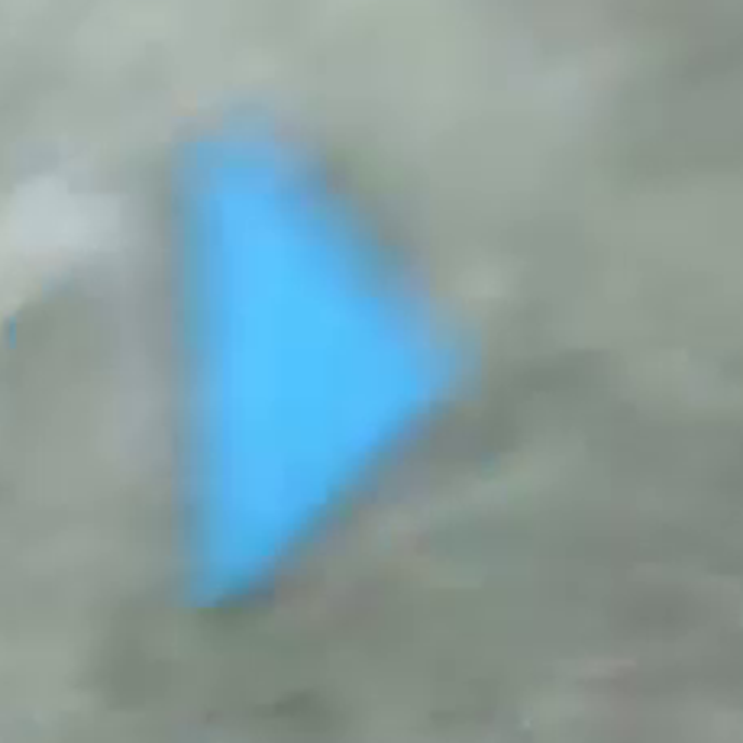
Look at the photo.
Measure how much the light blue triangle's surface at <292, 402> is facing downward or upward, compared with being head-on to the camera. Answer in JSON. {"direction": "none", "degrees": 0}
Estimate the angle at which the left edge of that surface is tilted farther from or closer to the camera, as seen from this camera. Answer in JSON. {"direction": "closer", "degrees": 16}
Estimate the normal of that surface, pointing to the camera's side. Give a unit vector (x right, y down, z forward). [0.32, -0.02, -0.95]
